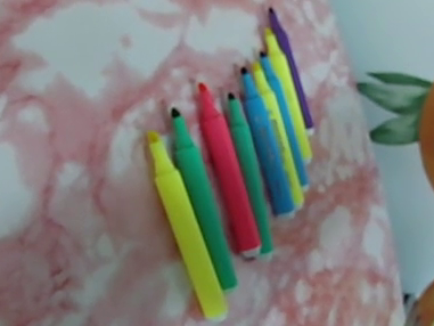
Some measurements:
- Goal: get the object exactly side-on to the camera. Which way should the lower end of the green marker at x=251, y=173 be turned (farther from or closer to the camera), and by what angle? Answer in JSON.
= {"turn": "closer", "degrees": 2}
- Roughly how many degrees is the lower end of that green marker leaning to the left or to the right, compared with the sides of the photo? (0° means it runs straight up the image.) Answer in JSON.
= {"direction": "right", "degrees": 14}
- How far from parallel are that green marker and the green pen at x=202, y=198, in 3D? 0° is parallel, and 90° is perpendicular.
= 5 deg
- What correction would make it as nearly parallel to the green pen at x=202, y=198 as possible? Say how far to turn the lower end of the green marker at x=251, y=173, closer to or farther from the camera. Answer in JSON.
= {"turn": "farther", "degrees": 3}
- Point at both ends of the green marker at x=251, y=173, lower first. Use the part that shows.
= x=270, y=253 and x=230, y=93
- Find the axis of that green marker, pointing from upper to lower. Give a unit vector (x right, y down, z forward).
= x=0.24, y=0.97, z=0.00
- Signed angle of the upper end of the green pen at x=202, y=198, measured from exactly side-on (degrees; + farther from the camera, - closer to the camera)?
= -7
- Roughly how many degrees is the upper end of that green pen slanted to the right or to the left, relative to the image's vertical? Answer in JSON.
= {"direction": "left", "degrees": 18}
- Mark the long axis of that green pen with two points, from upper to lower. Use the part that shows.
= x=172, y=108 and x=231, y=289
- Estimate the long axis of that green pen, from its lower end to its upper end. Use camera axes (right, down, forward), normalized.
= x=-0.31, y=-0.95, z=-0.05
